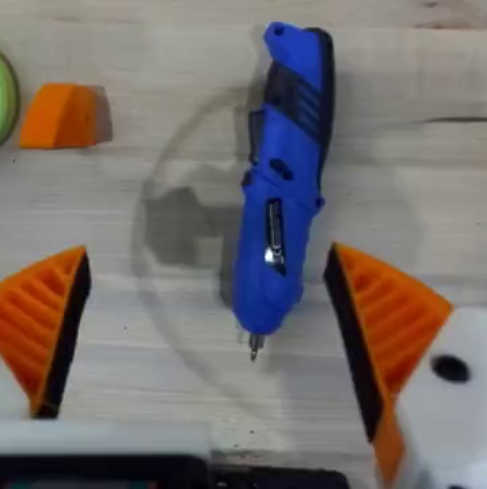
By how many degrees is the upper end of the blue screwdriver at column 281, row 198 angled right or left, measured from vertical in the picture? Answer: 9° right
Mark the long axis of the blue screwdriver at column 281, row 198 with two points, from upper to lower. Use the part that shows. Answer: column 310, row 25 and column 254, row 361
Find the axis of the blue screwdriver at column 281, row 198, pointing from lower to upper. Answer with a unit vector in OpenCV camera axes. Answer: (0.15, -0.98, -0.15)
